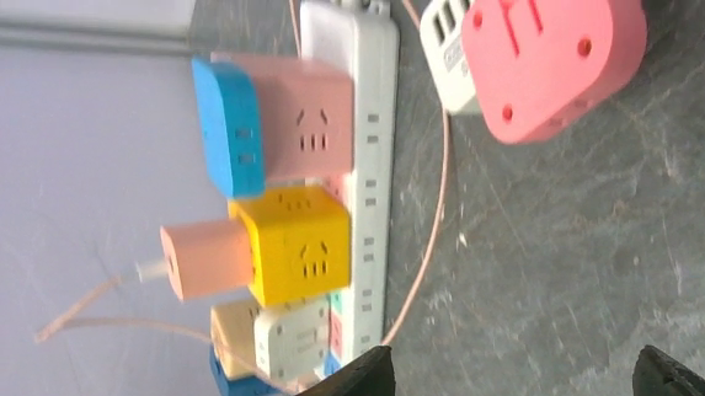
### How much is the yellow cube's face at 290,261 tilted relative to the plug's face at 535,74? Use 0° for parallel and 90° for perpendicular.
90 degrees

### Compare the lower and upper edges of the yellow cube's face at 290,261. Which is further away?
lower

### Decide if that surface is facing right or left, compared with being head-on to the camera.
right

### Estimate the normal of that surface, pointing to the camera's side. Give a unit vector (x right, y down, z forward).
(0.43, 0.34, -0.84)

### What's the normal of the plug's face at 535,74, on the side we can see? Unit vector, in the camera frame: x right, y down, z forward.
(-0.90, 0.13, -0.41)

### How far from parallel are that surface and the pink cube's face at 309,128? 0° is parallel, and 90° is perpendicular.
87 degrees

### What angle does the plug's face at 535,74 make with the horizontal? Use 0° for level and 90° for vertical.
1 degree

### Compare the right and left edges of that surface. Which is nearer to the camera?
right

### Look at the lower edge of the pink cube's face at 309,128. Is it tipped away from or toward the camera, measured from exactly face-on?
away

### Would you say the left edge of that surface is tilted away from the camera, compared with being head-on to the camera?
no

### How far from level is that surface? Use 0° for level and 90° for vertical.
87 degrees

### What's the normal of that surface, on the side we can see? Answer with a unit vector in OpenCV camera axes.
(0.47, 0.32, -0.82)

